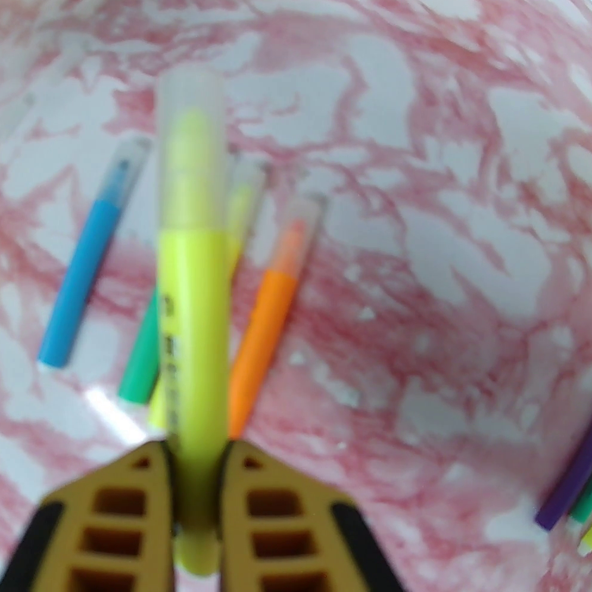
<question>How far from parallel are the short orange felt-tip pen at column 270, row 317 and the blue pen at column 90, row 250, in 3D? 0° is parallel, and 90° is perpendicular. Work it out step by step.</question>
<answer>Ends: upper column 307, row 195; lower column 226, row 436
Axis, lower to upper (right, down, forward): x=0.30, y=-0.94, z=0.15
Other ends: upper column 138, row 137; lower column 49, row 365
Other axis, lower to upper: x=0.31, y=-0.94, z=0.13
Result: 1°</answer>
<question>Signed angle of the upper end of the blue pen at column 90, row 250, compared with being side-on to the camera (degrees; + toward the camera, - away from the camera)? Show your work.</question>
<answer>Ends: upper column 138, row 137; lower column 49, row 365
Axis, lower to upper (right, down, forward): x=0.31, y=-0.94, z=0.13
Result: -4</answer>
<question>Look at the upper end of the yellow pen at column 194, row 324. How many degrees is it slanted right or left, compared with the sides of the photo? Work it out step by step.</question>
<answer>Ends: upper column 192, row 64; lower column 197, row 575
Result: 1° left</answer>
